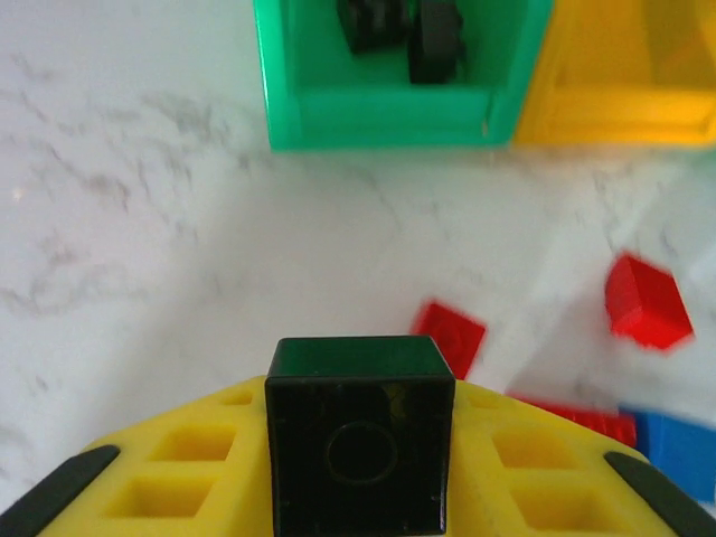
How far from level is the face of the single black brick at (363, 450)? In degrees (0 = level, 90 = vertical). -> 18 degrees
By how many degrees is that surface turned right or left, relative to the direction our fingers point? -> right by 4 degrees
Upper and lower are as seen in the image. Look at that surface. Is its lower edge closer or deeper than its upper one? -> deeper
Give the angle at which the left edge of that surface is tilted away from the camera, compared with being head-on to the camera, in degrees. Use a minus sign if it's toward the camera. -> -4
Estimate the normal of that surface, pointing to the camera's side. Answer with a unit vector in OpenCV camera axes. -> [0.05, 0.20, -0.98]
